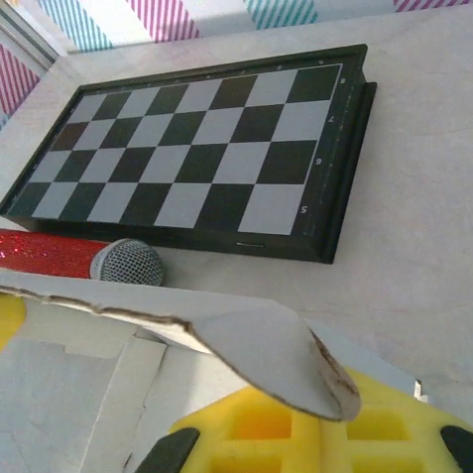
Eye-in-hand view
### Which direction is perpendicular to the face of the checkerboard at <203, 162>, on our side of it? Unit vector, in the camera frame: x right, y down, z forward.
(-0.48, -0.47, -0.74)

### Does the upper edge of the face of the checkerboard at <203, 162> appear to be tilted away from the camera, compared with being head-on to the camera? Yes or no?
yes

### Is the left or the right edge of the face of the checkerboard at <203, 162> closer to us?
right

